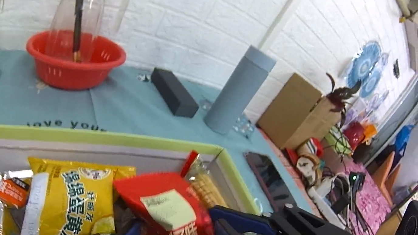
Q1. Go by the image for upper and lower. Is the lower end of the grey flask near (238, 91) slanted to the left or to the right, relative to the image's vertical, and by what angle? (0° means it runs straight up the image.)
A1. 33 degrees left

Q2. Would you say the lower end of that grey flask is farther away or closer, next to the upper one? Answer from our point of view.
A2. Farther away

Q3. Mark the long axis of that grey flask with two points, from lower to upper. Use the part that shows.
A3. (213, 130) and (264, 52)

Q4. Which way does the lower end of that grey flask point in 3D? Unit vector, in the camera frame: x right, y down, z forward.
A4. [-0.48, 0.78, 0.39]

